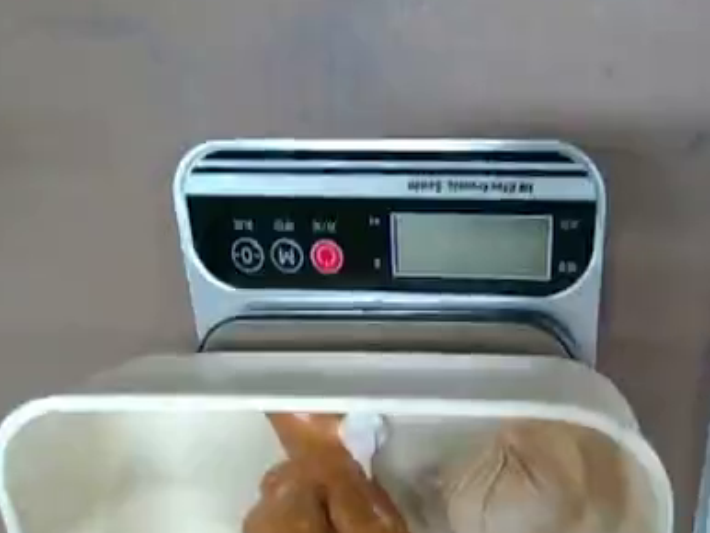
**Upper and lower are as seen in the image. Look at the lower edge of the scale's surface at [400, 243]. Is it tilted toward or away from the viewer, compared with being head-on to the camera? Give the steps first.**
Normal (right, down, forward): x=-0.25, y=0.22, z=-0.94
Result: Away

